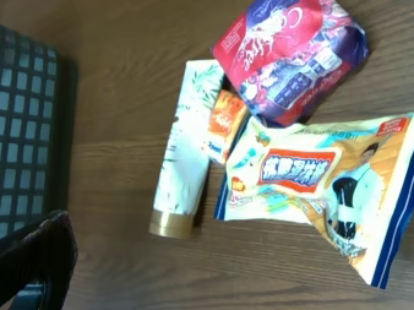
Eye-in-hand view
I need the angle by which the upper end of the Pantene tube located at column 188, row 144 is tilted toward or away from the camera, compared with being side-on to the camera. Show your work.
Ends: upper column 205, row 58; lower column 170, row 237
Axis, lower to upper (right, down, forward): (0.17, -0.99, 0.03)
Result: away by 3°
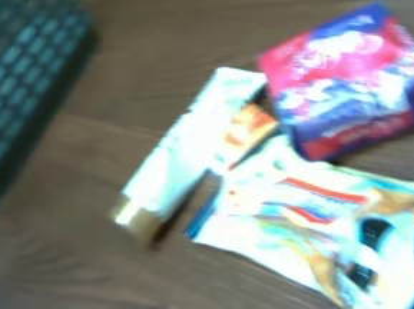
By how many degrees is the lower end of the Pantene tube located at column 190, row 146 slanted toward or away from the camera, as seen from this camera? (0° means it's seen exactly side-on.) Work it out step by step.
Ends: lower column 127, row 232; upper column 248, row 64
Axis, upper to lower (right, down, forward): (-0.56, 0.79, -0.27)
Result: toward by 16°
